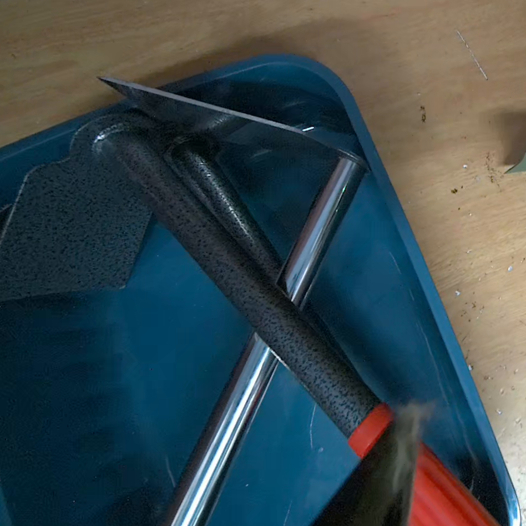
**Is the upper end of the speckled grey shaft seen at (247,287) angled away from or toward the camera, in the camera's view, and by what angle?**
away by 31 deg

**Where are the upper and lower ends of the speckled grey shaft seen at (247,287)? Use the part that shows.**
(100,119) and (363,420)

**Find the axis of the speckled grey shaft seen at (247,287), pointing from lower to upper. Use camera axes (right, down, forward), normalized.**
x=-0.56, y=-0.69, z=0.46

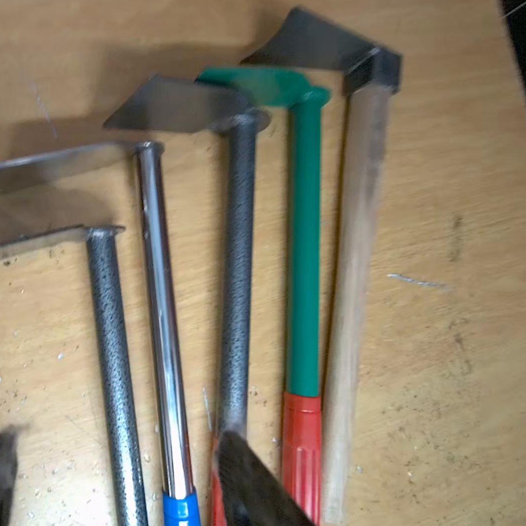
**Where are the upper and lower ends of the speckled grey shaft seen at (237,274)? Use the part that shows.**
(243,116) and (230,437)

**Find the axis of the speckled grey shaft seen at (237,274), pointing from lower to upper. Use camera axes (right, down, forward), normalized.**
x=0.04, y=-1.00, z=0.02

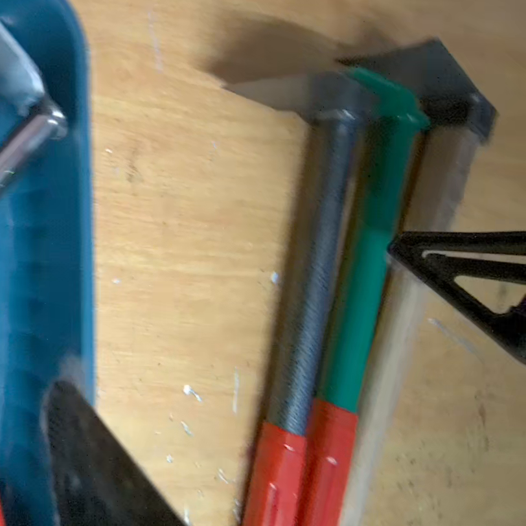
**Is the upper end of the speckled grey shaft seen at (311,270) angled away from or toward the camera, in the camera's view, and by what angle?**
away by 4 deg

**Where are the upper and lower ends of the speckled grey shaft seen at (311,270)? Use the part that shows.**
(333,116) and (287,431)

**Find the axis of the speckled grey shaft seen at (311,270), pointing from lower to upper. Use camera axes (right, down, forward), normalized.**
x=0.19, y=-0.98, z=0.06

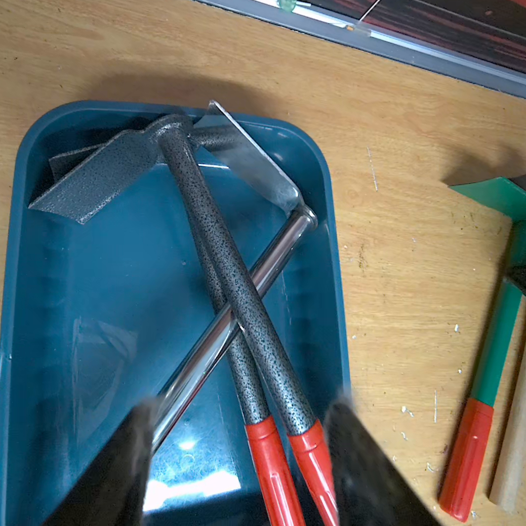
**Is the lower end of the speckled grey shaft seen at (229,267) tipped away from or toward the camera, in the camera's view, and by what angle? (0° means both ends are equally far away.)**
toward by 3 deg

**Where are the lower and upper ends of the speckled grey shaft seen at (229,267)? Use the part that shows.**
(305,431) and (160,118)

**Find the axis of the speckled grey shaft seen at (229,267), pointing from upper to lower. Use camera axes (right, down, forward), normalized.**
x=0.45, y=0.89, z=-0.01

